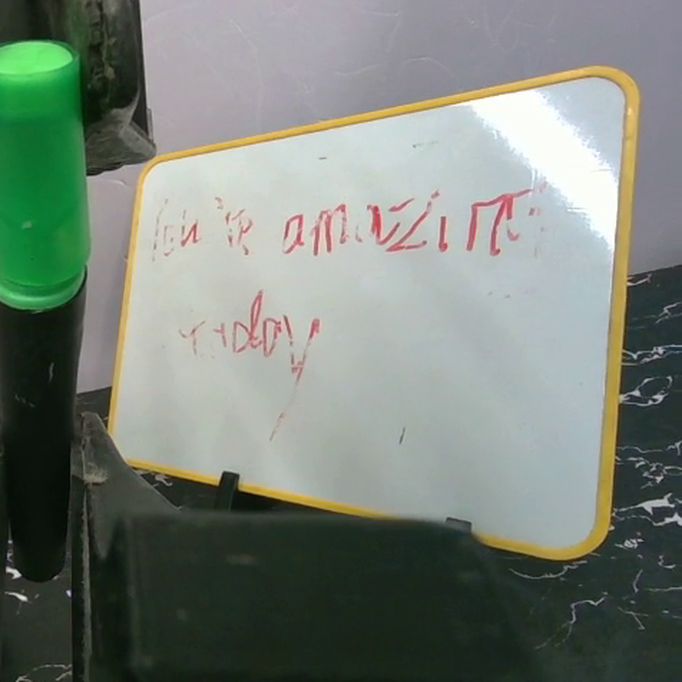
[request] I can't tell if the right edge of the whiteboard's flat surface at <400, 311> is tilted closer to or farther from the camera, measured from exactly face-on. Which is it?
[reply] Closer to the camera.
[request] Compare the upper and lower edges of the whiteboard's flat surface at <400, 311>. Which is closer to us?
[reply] The lower edge.
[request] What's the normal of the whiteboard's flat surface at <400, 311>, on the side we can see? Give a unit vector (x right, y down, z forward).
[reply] [-0.35, -0.14, -0.93]
